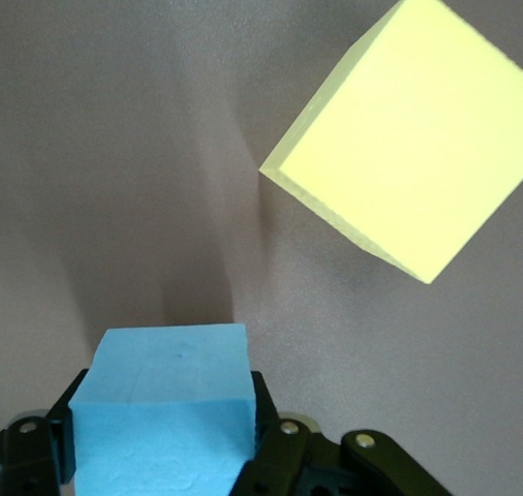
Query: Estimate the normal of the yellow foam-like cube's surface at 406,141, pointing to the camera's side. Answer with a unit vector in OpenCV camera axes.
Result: [0.11, 0.19, -0.98]
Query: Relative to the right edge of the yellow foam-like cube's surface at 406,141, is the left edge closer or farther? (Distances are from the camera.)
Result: closer
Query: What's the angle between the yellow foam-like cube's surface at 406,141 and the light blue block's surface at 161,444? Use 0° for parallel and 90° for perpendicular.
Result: 6 degrees
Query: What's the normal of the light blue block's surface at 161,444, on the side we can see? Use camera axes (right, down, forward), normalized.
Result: [0.12, 0.09, -0.99]
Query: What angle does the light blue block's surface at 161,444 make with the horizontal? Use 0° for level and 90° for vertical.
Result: 6 degrees
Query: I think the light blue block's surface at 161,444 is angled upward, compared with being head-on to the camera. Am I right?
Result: no
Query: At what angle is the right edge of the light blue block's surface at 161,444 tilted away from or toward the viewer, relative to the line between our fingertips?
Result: 2 degrees toward
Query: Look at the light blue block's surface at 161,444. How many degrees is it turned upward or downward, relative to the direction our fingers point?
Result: 1 degree down
